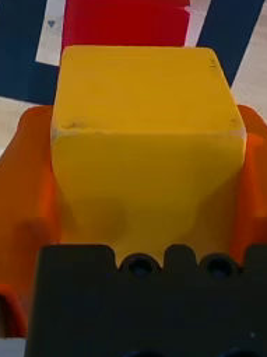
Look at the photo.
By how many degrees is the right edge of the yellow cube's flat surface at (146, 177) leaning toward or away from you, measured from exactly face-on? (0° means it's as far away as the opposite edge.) 4° away from me
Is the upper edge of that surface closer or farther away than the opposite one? Closer
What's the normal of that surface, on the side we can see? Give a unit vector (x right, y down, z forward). [0.03, 0.58, -0.81]
